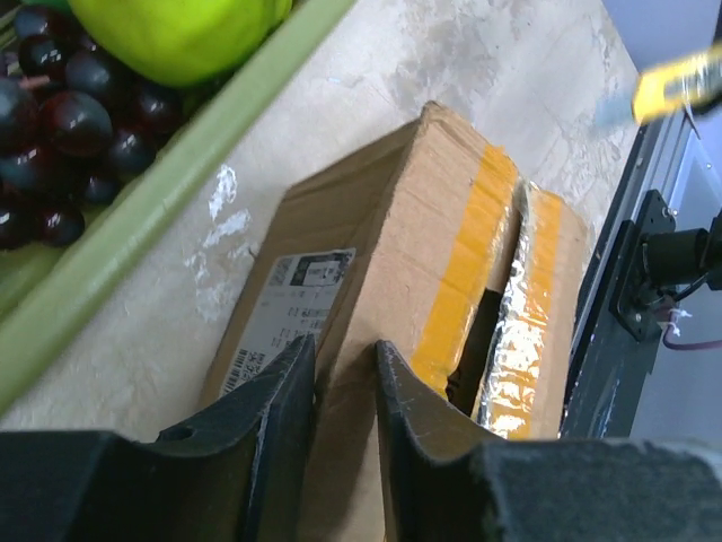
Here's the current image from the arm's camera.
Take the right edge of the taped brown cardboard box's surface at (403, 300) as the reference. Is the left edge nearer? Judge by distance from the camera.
yes

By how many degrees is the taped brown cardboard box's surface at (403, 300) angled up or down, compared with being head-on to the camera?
6° up

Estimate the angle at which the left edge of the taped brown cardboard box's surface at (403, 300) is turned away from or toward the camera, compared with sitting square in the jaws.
31° toward

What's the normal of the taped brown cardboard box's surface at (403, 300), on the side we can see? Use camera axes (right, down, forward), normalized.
[0.51, -0.14, -0.85]

